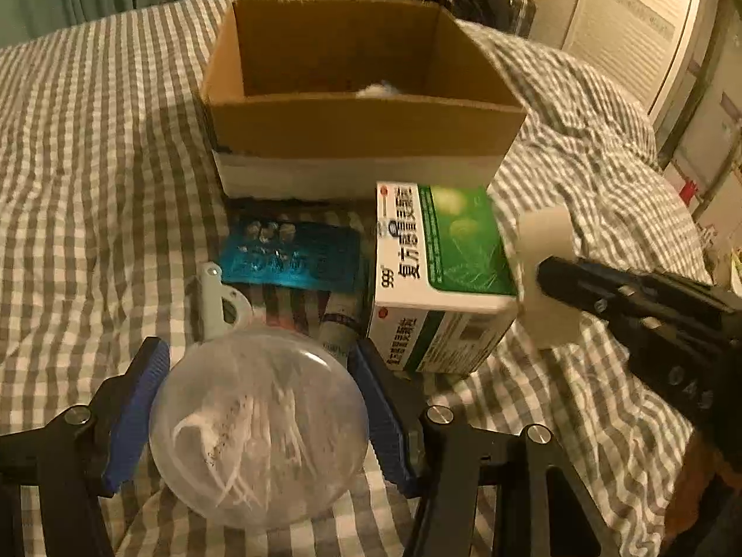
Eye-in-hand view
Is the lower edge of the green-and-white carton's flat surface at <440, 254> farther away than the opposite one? No.
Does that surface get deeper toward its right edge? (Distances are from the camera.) Yes.
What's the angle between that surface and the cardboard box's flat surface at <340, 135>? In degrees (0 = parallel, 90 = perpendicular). 84 deg.
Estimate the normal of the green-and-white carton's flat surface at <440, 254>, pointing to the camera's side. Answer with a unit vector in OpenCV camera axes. (0.16, -0.57, -0.81)
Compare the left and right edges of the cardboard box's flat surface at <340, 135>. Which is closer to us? Left.
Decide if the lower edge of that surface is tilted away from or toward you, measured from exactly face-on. Away.
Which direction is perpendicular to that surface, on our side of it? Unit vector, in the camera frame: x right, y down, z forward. (0.15, 0.87, -0.47)
